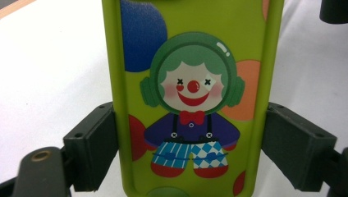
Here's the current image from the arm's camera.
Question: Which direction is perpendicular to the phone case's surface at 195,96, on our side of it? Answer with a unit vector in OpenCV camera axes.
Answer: (0.00, 0.22, -0.97)

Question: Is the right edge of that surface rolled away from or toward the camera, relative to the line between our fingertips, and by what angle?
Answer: 0°

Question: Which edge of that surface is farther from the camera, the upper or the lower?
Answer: lower

